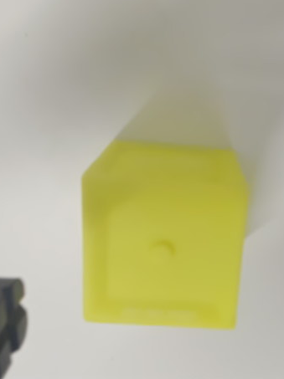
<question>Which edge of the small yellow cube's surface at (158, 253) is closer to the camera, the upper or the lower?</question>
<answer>Upper.</answer>
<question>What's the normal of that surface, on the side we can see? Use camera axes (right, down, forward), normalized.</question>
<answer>x=-0.11, y=0.30, z=-0.95</answer>
